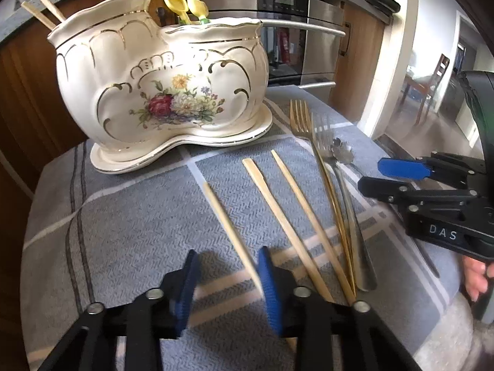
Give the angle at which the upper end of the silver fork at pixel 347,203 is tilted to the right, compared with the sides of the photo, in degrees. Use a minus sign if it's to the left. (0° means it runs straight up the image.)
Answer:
-17
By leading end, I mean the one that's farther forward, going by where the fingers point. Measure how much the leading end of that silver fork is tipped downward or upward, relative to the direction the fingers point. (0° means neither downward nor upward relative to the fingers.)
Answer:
40 degrees upward.
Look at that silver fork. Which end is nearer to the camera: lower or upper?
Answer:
The lower end.
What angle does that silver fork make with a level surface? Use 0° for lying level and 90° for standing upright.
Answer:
0 degrees.
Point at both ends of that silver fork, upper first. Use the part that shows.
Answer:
313,118 and 366,291
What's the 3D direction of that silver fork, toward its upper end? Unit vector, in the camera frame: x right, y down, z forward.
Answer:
x=0.00, y=-0.76, z=0.64
